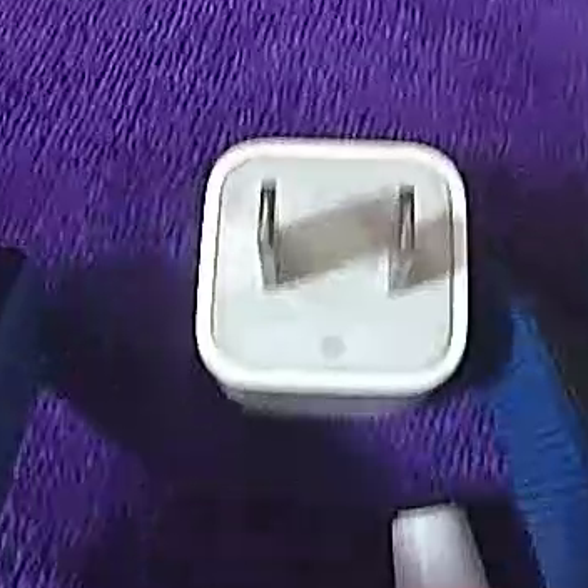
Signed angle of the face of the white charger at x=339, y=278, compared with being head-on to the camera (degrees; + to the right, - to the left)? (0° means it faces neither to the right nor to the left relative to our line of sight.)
0
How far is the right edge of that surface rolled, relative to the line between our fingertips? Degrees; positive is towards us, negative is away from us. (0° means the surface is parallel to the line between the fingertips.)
4
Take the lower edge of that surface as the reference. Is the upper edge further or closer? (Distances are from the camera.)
Further.
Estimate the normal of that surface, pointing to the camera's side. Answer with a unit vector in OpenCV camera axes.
[-0.04, -0.17, -0.99]
